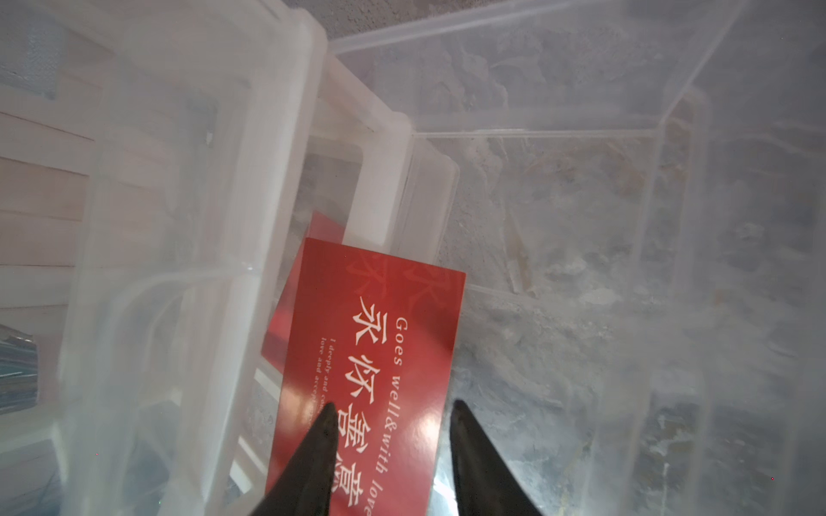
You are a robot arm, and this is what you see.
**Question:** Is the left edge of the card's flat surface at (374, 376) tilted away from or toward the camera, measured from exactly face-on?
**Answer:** away from the camera

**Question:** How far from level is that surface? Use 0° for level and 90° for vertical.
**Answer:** 4°

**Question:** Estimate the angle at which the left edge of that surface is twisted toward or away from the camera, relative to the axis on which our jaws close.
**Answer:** away from the camera by 26°

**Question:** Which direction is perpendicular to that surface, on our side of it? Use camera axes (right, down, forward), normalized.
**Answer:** [-0.39, -0.05, -0.92]

